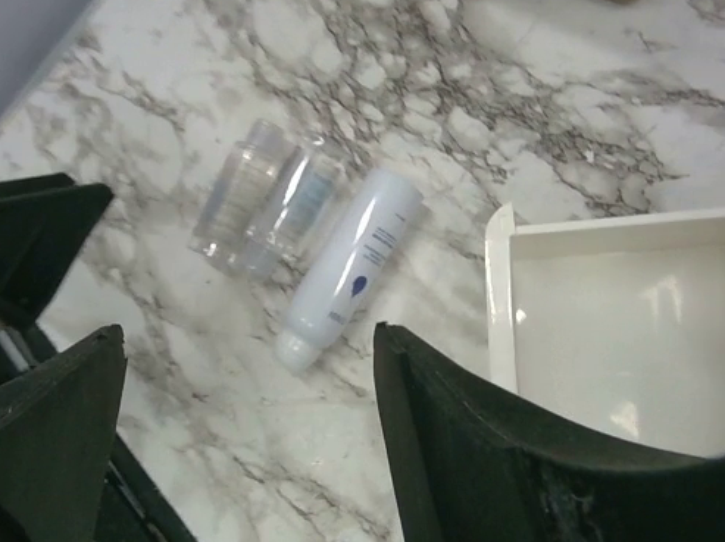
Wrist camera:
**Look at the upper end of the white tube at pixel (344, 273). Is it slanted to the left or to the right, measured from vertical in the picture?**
right

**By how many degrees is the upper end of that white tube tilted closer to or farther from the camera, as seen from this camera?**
0°

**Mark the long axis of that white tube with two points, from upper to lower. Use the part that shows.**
(403, 177) and (286, 367)

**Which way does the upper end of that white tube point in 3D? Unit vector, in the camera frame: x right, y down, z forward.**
(0.52, -0.85, 0.02)

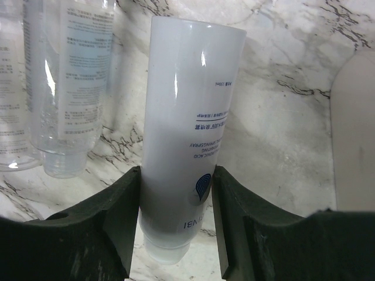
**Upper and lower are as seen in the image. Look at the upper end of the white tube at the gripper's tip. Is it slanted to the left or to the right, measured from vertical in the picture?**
right

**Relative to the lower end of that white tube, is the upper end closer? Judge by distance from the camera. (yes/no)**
yes

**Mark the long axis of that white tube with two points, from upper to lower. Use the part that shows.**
(200, 21) and (165, 263)

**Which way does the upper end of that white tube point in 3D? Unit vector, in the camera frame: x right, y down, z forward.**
(0.14, -0.90, -0.41)

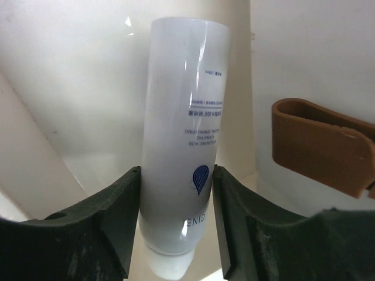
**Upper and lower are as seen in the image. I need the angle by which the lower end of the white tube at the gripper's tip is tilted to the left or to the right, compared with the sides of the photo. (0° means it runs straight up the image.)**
left by 5°

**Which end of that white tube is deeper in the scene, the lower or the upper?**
lower

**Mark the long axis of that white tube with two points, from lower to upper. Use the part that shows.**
(170, 254) and (191, 18)

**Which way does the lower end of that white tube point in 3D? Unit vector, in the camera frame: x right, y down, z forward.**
(-0.09, 0.94, 0.32)

